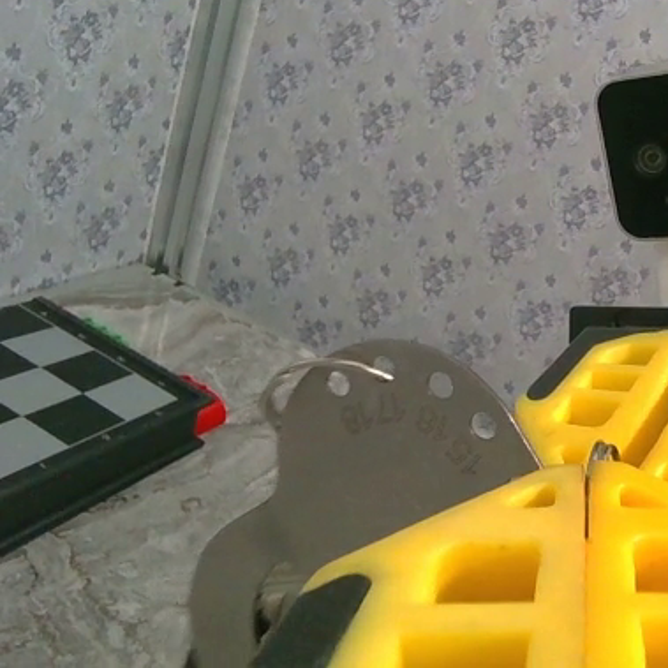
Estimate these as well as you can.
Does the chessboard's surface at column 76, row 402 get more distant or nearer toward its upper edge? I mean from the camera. more distant
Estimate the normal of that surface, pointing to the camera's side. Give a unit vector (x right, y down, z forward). x=0.23, y=-0.85, z=-0.47
